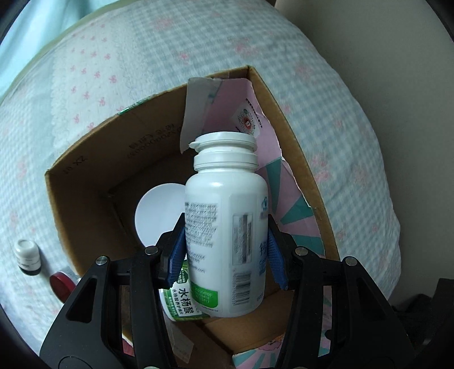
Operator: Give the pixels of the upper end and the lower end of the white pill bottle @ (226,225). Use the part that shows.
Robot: (222,131) and (231,317)
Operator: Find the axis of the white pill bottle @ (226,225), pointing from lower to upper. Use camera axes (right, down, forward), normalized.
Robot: x=-0.05, y=-1.00, z=0.08
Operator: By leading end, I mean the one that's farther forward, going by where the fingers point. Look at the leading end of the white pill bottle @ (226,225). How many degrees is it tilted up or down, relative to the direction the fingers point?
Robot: 68° up
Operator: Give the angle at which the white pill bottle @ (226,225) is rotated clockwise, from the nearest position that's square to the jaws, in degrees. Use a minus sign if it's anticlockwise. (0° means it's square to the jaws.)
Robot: -3
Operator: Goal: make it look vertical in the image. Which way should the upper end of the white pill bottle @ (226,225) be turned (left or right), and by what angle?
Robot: turn it 3° right
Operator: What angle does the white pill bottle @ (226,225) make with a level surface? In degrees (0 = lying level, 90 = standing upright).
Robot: 2°
